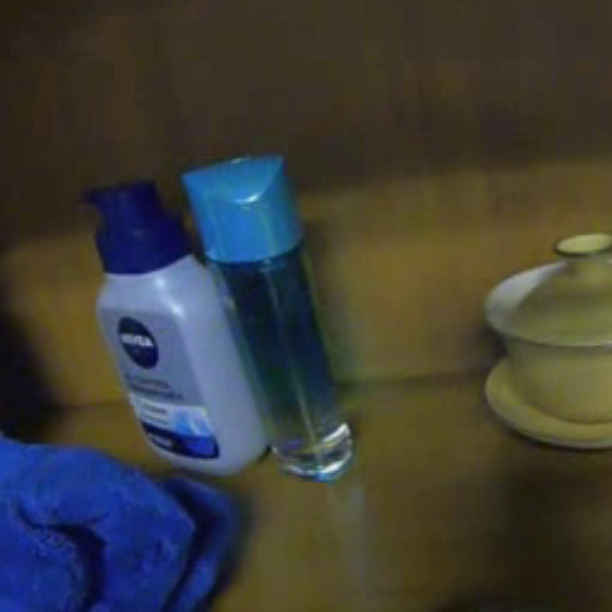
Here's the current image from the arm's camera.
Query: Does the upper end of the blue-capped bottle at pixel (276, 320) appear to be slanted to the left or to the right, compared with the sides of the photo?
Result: Left.
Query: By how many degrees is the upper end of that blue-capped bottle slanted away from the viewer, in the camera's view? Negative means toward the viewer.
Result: -27
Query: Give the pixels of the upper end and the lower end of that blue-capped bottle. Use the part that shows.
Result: (231, 160) and (326, 479)
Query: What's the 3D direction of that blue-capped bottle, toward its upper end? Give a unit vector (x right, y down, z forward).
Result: x=-0.21, y=-0.88, z=-0.42
